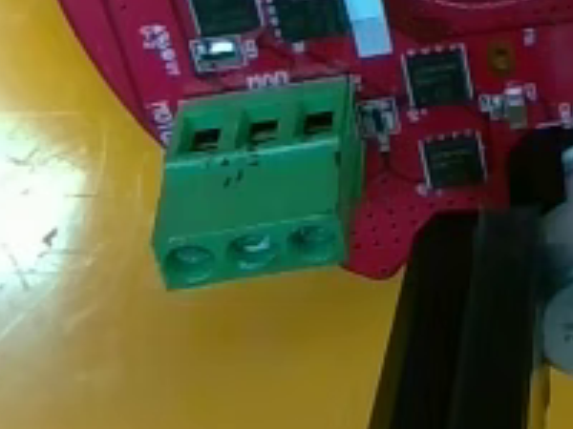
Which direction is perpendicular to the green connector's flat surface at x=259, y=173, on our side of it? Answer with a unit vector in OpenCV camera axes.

(-0.16, -0.63, -0.76)

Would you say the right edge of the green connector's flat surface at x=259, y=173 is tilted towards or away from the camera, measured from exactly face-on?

towards the camera

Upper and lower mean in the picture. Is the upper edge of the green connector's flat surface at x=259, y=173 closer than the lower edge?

no

